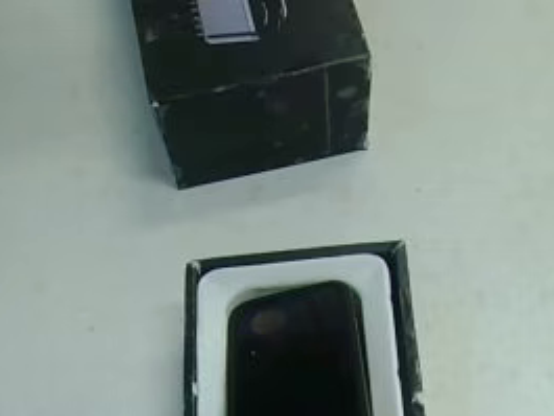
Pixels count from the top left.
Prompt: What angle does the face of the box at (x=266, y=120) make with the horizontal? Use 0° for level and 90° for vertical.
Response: 86°

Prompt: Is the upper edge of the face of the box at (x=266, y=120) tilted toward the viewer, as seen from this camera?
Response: yes

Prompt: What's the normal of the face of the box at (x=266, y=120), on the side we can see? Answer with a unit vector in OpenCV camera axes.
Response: x=0.18, y=0.65, z=-0.74

